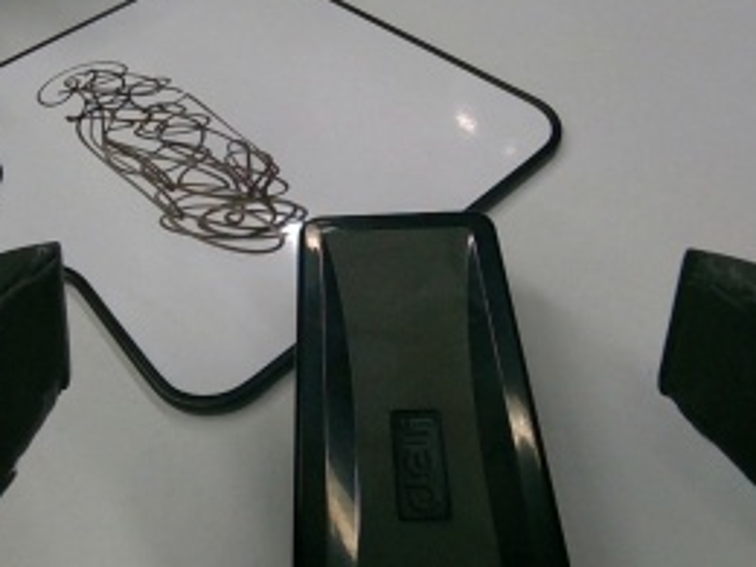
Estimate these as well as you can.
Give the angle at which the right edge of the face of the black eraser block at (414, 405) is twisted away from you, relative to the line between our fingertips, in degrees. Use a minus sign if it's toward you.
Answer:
-6
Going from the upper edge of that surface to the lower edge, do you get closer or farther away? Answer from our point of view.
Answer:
Closer.
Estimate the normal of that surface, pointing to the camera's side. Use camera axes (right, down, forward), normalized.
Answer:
(0.01, -0.56, -0.83)
